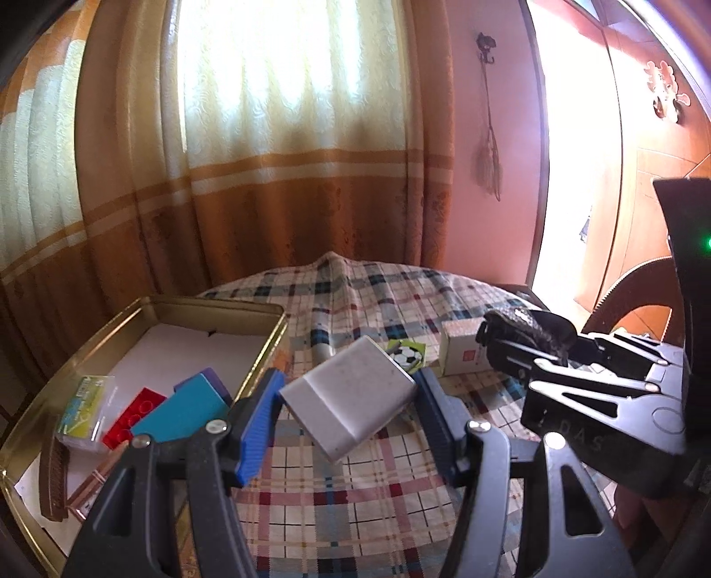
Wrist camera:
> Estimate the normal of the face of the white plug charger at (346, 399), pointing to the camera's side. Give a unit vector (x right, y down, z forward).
[0.12, -0.68, -0.72]
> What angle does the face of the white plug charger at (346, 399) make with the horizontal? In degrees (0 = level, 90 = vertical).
21 degrees
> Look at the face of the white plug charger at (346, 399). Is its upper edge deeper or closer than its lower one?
deeper
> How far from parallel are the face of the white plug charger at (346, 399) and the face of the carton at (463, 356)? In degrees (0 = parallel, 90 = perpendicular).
65 degrees
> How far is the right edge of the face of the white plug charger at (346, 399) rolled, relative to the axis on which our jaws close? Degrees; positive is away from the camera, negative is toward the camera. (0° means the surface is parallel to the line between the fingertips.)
5
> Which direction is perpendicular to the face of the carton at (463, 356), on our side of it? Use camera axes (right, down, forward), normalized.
[-0.01, 0.36, -0.93]
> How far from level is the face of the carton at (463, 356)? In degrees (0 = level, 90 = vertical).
83 degrees
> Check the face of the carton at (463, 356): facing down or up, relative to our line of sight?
down
